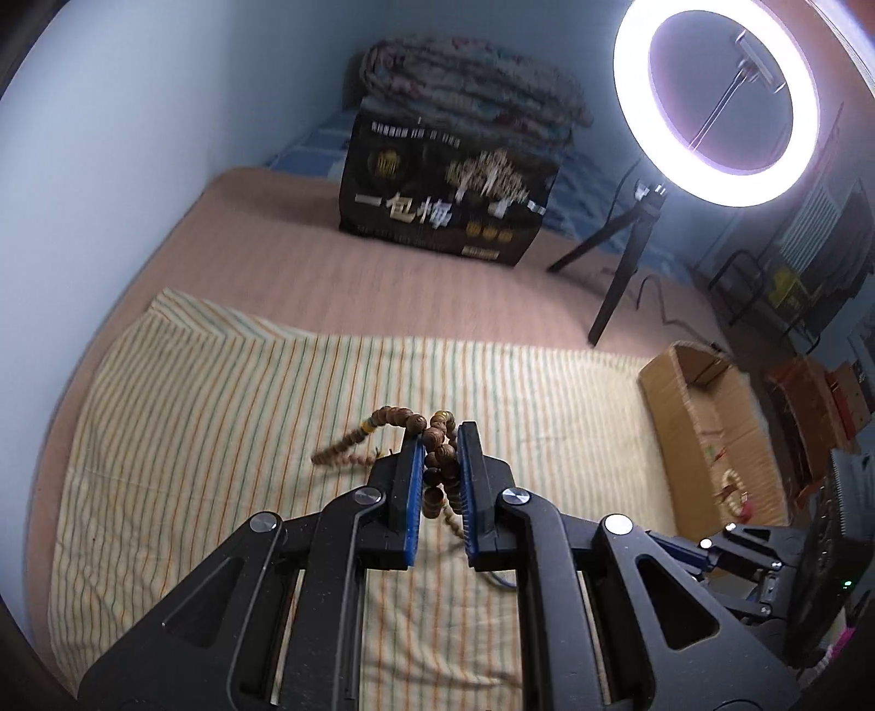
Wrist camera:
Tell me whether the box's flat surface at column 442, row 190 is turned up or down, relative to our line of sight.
down
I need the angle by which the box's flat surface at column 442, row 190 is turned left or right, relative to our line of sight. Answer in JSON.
{"direction": "right", "degrees": 4}
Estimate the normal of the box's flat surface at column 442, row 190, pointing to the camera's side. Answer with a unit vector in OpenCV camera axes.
(0.05, 0.67, -0.75)
